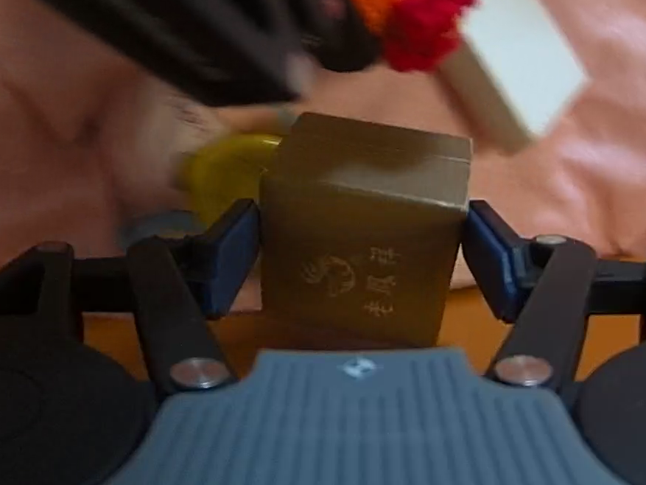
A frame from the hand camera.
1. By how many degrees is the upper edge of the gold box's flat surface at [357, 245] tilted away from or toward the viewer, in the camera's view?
Toward the viewer by 37 degrees
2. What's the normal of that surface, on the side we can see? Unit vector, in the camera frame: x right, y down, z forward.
[-0.16, 0.59, -0.80]
